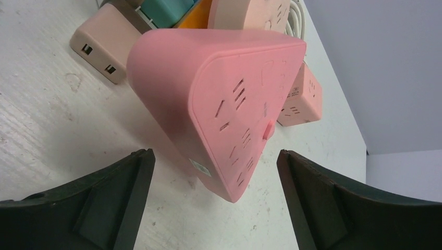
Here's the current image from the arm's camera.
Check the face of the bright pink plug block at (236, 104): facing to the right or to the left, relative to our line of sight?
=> right
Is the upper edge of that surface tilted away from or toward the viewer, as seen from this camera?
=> toward
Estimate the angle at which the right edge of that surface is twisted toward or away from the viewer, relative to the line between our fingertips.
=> 54° away
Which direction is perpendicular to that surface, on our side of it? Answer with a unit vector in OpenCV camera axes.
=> (0.82, 0.40, -0.42)
